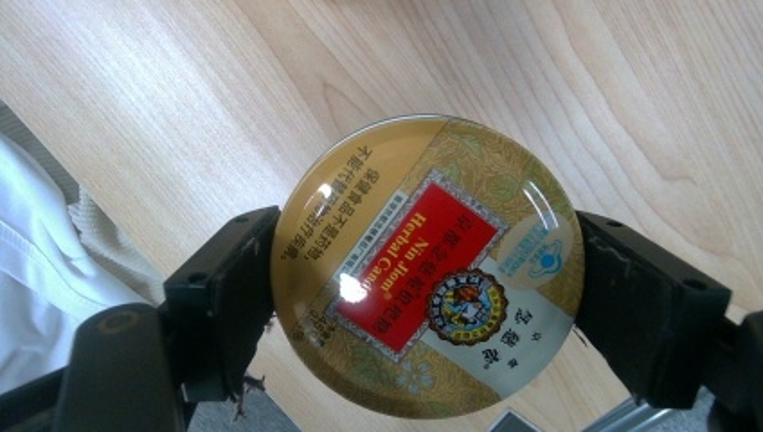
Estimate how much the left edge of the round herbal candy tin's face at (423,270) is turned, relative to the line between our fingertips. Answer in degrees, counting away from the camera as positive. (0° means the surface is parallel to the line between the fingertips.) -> 1
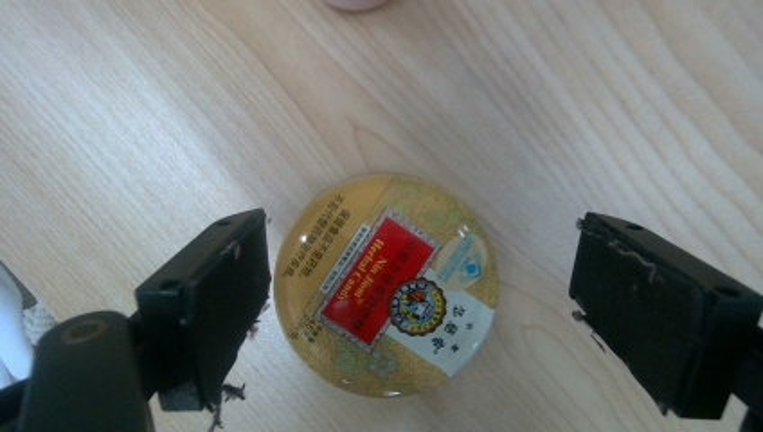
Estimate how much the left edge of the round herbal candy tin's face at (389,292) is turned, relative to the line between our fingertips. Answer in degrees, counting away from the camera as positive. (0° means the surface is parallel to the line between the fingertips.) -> -2
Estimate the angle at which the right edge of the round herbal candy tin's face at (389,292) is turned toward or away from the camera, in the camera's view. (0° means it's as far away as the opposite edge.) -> 3° away
